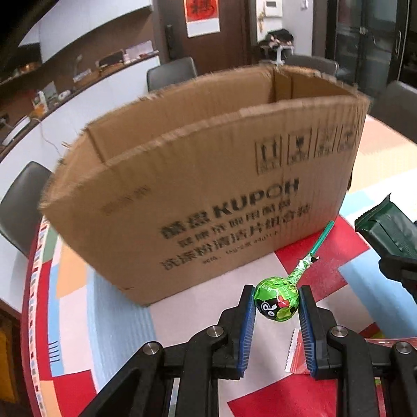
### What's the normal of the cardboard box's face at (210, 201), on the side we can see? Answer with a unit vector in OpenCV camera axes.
x=0.26, y=0.65, z=-0.71

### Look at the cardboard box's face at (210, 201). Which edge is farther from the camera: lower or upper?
lower

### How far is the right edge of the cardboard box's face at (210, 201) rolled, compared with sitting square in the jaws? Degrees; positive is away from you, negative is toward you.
27

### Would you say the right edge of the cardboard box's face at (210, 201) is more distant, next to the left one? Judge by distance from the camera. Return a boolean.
true

